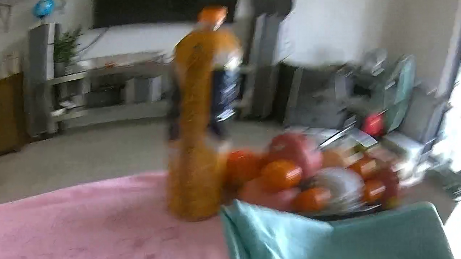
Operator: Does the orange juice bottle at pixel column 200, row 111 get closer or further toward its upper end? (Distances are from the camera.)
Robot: closer
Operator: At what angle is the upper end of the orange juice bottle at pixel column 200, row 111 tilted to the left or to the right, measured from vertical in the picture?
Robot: 8 degrees to the right
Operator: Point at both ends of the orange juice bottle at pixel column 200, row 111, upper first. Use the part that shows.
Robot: column 219, row 6 and column 191, row 219
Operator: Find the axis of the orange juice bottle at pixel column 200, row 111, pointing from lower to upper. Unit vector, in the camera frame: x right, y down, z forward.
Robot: (0.14, -0.96, -0.24)
